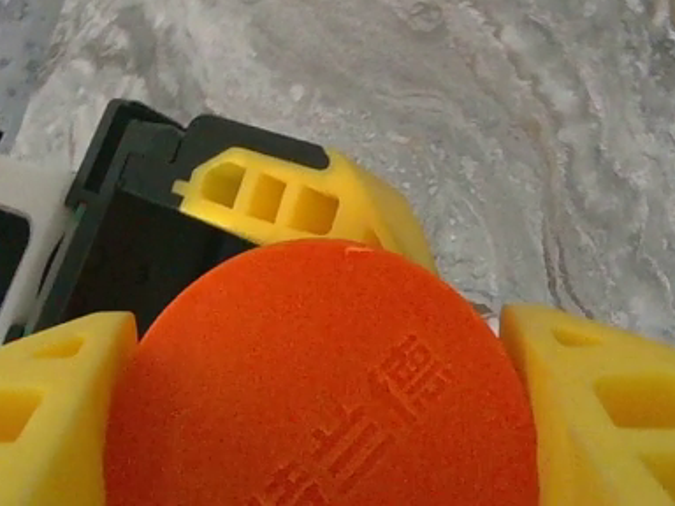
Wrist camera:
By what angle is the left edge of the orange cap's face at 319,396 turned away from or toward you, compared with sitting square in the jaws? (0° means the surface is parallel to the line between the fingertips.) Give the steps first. Normal (right, down, forward): [0.04, -0.10, -0.99]
Line between the fingertips: [1.00, -0.02, 0.03]
Result: Toward me by 1°.
